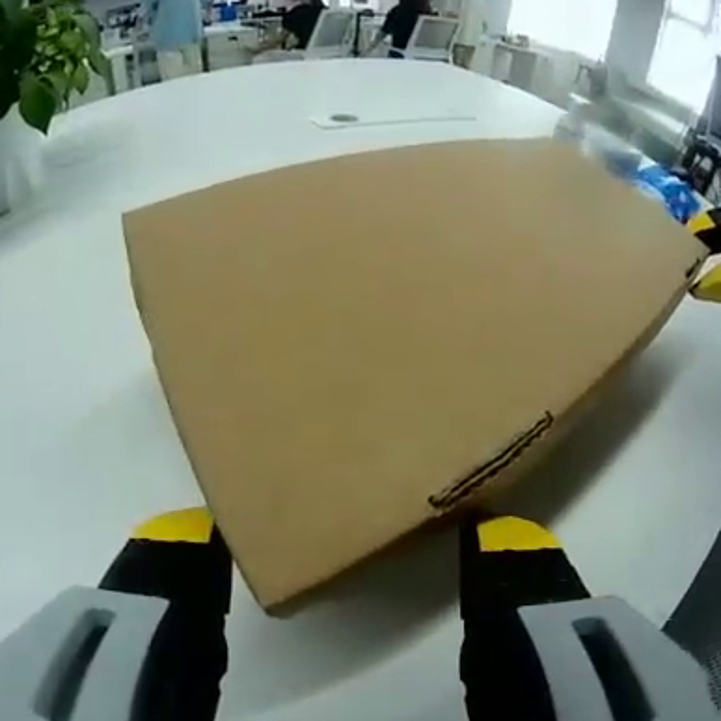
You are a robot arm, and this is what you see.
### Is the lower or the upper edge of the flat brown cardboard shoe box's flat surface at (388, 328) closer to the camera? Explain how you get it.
Normal (right, down, forward): x=0.09, y=-0.59, z=-0.81
Result: lower

